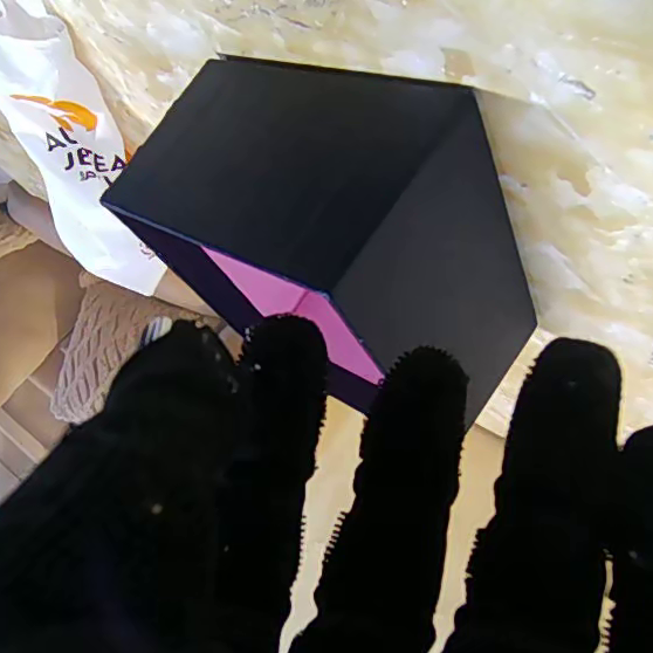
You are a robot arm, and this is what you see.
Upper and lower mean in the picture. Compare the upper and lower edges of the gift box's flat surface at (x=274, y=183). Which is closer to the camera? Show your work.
Normal (right, down, forward): [-0.39, -0.53, -0.75]
Result: The lower edge.
